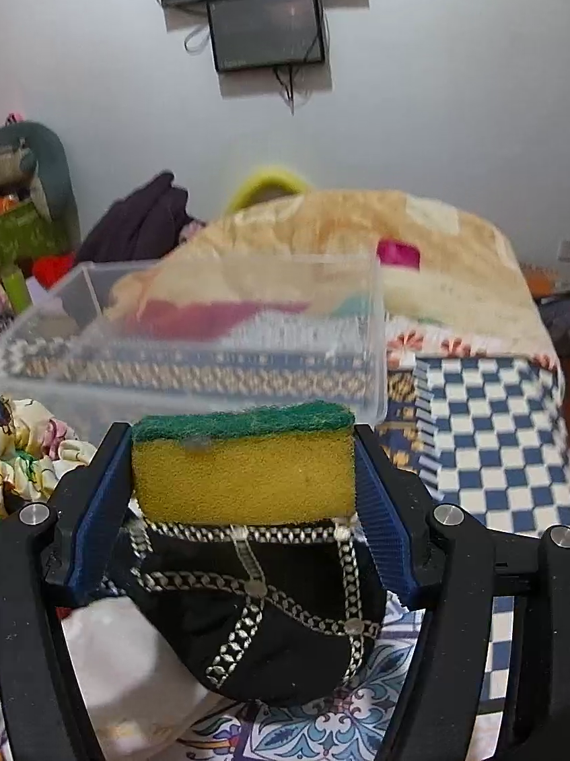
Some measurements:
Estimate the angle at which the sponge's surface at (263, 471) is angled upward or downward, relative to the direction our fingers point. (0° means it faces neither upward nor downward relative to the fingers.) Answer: upward by 25 degrees
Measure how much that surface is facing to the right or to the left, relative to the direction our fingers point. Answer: to the left by 2 degrees
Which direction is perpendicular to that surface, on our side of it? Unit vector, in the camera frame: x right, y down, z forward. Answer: [0.09, -0.06, -0.99]
